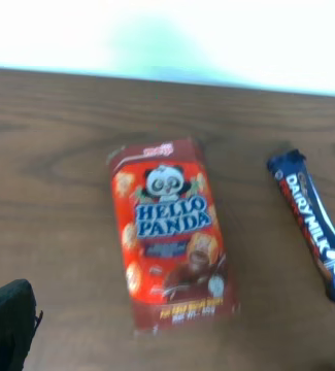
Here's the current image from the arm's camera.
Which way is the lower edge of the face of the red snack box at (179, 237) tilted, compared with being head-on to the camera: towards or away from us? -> towards us
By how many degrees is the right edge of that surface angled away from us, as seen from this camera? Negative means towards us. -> 6
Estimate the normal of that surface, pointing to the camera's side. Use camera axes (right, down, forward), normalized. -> (0.06, -0.36, -0.93)
